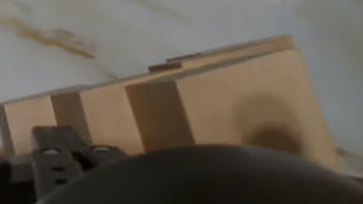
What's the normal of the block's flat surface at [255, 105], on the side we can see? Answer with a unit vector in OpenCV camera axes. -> (0.40, -0.05, -0.92)
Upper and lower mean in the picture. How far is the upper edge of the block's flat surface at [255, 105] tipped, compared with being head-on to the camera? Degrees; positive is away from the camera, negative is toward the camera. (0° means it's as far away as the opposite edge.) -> 3
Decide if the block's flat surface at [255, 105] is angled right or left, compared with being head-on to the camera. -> Right
